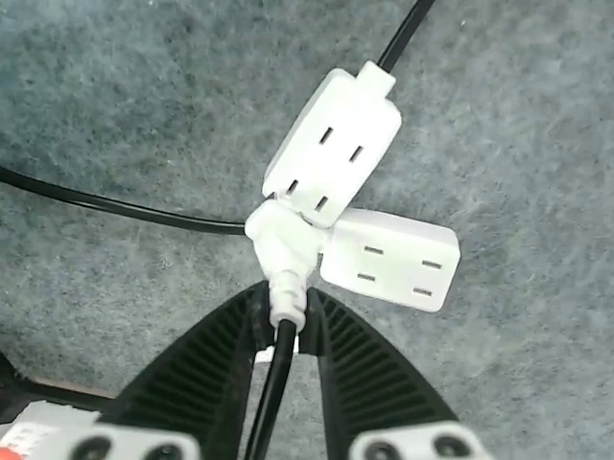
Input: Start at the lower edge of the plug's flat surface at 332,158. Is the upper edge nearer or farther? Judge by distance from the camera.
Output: nearer
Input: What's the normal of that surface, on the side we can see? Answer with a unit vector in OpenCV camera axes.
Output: [-0.04, 0.44, -0.90]
